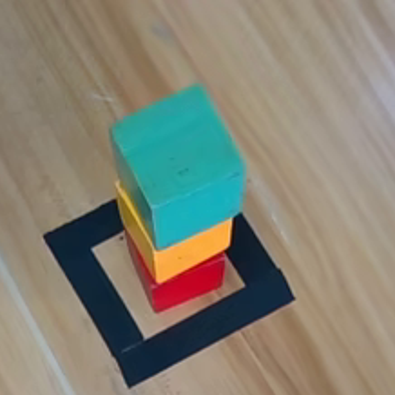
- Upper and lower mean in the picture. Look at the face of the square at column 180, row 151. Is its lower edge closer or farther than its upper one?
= Closer.
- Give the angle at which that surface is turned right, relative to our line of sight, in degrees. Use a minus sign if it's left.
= -2
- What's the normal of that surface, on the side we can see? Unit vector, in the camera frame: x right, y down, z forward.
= [0.00, -0.44, -0.90]
